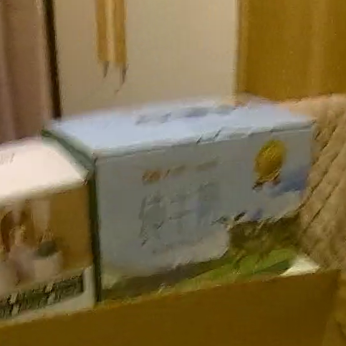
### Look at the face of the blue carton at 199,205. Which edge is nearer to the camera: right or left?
left

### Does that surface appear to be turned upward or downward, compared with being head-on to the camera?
down

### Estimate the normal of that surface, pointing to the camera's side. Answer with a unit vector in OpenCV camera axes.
x=0.56, y=0.32, z=-0.76

